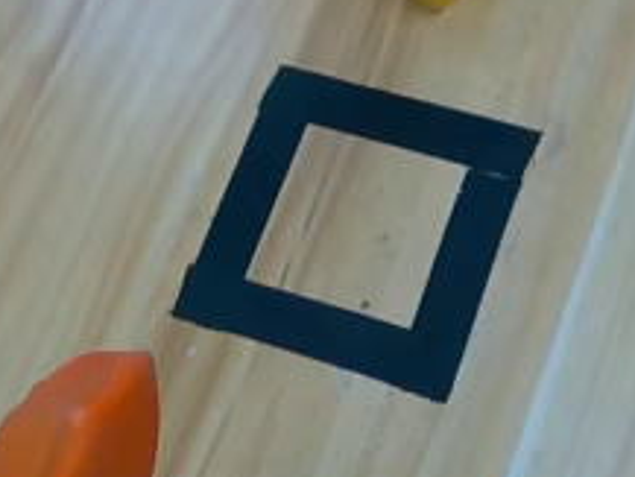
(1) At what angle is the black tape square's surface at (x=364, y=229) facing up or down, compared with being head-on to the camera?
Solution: 23° up
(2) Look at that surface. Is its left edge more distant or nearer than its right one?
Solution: more distant
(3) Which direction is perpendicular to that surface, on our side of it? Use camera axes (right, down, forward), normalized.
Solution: [-0.25, -0.37, -0.89]
